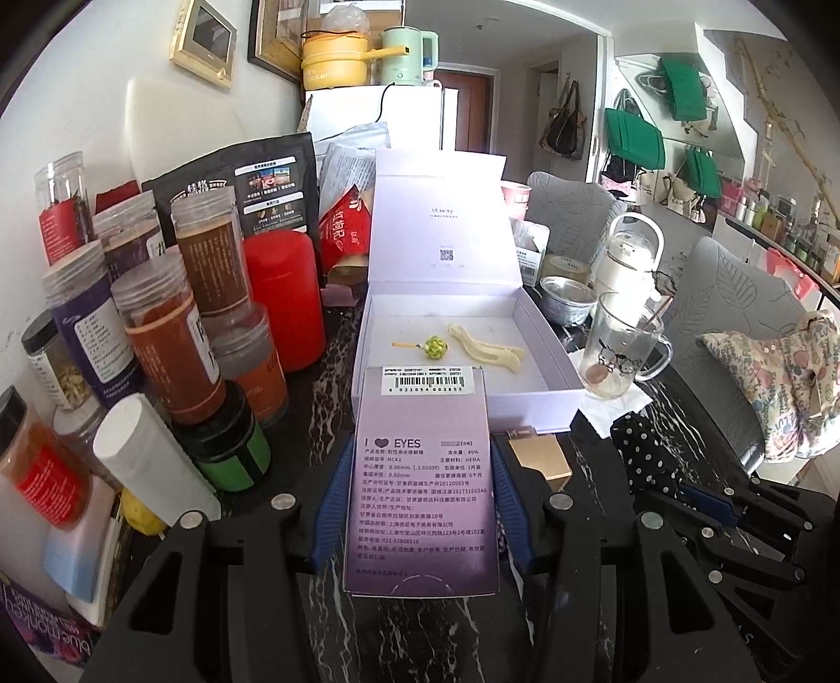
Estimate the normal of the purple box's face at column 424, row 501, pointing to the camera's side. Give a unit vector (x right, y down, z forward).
x=0.02, y=-0.62, z=-0.79
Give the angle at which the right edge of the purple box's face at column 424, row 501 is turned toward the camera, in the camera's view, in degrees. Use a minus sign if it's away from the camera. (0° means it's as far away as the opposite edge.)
-2
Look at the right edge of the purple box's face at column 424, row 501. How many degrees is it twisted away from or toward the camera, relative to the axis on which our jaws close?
0°.
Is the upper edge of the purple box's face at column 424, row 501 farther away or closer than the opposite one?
Farther away.
